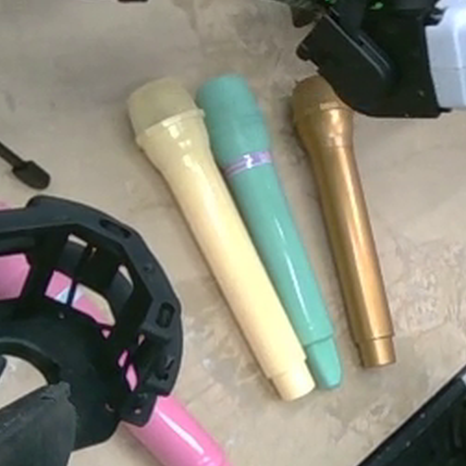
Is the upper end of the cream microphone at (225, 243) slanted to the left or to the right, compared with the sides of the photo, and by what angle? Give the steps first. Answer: Ends: upper (148, 83); lower (300, 396)
Result: left by 26 deg
